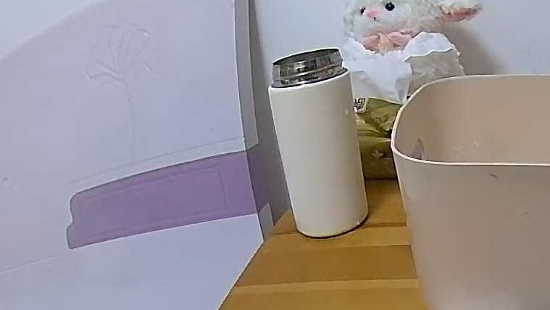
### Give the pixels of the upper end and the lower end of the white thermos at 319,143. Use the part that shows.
306,51 and 334,236

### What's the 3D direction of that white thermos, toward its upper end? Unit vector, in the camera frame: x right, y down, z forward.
[-0.22, -0.93, -0.31]

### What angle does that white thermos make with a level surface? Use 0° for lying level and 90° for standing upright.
89°

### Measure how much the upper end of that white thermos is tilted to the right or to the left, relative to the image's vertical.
left by 9°

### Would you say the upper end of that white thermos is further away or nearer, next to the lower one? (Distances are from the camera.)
nearer

